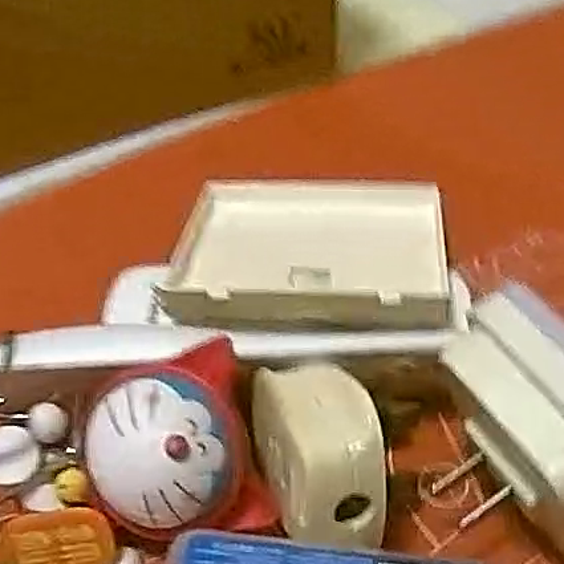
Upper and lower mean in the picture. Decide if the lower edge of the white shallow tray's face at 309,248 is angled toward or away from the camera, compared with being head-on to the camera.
Toward.
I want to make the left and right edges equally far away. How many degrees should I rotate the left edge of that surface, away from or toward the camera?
Turn it toward the camera by 7°.
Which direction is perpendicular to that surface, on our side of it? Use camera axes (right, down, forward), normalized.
(-0.07, -0.88, -0.46)
